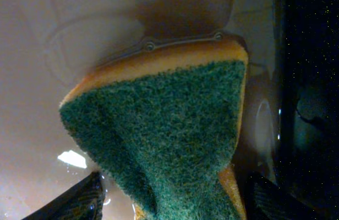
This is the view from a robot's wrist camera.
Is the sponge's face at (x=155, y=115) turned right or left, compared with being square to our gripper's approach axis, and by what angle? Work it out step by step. Normal (right, down, forward): [-0.01, 0.40, -0.92]
Fingers: [0.03, -0.44, 0.90]
Result: right by 1 degree
